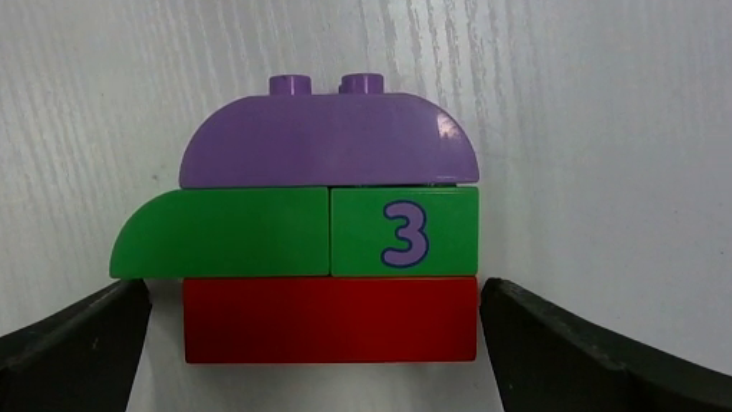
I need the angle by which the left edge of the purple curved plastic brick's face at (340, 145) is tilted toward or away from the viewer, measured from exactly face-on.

Toward the viewer by 1°

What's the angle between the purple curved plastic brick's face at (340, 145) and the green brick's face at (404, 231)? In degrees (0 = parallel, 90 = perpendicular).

6°

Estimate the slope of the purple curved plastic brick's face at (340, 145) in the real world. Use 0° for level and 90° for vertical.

6°

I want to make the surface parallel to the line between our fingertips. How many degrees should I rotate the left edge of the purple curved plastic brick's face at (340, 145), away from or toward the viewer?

Turn it toward the viewer by 1°

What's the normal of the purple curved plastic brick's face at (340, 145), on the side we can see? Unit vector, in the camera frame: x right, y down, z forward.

[0.06, 0.00, -1.00]

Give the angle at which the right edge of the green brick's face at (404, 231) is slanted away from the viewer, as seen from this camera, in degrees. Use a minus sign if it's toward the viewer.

9

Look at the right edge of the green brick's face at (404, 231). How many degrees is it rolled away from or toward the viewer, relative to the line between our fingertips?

Away from the viewer by 1°

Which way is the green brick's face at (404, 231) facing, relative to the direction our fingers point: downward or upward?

Upward

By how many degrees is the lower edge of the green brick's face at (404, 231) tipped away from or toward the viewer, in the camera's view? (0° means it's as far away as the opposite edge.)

Away from the viewer by 8°

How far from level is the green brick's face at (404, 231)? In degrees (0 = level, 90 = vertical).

0°

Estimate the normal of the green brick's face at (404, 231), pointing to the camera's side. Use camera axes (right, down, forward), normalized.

[0.10, 0.09, -0.99]

